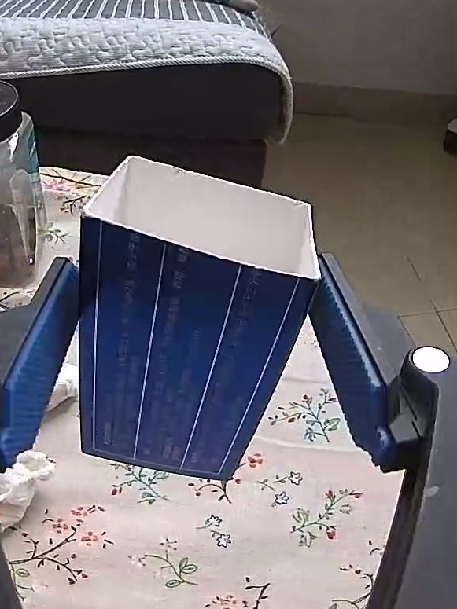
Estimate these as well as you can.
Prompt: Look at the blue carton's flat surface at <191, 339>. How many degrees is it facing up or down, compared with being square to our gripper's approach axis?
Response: Down by 10 deg

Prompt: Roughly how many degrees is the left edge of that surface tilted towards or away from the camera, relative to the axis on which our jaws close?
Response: Away by 5 deg

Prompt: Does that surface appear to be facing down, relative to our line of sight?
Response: Yep

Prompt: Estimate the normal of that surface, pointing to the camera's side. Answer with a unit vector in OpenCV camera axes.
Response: x=-0.01, y=0.69, z=-0.73

